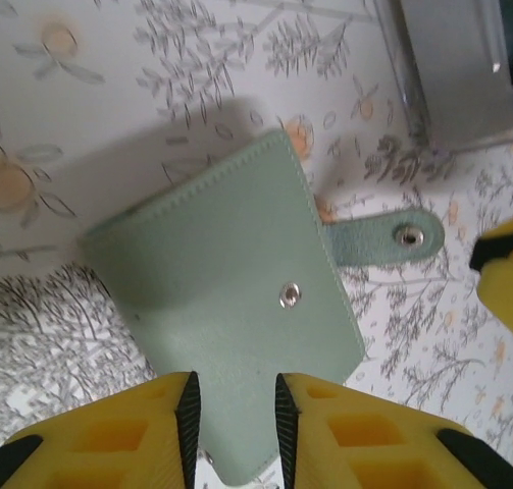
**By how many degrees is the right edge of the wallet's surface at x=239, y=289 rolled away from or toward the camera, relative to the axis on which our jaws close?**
35° away from the camera

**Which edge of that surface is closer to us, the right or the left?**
The left edge

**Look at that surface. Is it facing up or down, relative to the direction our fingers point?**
Up

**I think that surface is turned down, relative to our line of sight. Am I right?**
Yes

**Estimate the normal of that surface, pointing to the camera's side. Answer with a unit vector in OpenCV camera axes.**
(0.61, 0.12, -0.78)

